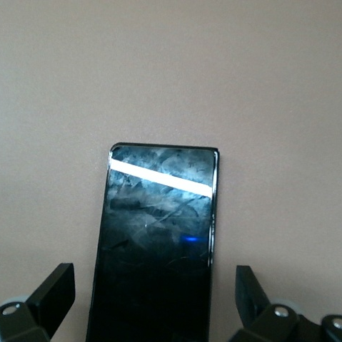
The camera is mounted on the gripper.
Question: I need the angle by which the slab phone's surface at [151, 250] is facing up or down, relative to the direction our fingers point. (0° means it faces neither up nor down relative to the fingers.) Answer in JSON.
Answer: {"direction": "up", "degrees": 17}

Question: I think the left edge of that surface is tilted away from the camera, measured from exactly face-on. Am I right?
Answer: Yes

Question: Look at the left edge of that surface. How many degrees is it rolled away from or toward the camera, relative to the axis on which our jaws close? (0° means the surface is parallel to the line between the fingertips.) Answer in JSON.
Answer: {"direction": "away", "degrees": 5}

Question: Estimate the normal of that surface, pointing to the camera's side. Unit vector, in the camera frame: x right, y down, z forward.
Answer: (-0.10, -0.18, -0.98)

